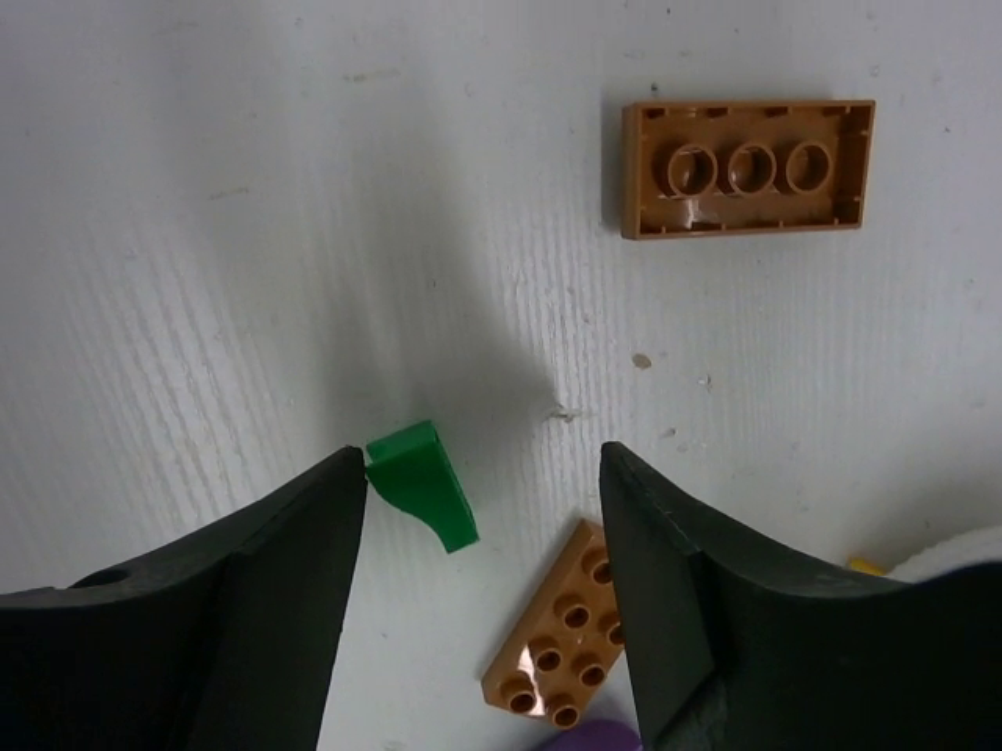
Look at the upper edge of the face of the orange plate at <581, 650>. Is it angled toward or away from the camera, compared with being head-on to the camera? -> toward
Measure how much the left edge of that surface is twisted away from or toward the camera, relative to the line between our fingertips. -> 9° toward
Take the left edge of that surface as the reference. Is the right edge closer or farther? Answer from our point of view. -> farther
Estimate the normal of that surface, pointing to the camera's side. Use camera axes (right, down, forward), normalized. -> x=0.14, y=0.22, z=-0.96
